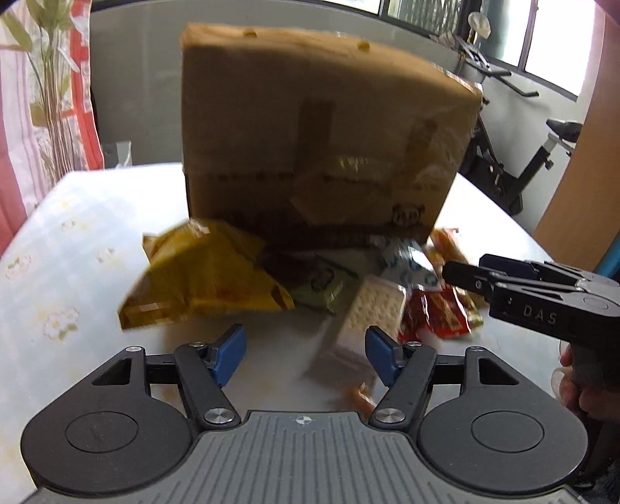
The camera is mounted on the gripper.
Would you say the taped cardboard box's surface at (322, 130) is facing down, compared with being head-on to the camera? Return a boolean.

true

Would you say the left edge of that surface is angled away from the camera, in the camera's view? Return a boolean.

false

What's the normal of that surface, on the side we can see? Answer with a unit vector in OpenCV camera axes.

x=0.20, y=0.67, z=-0.72

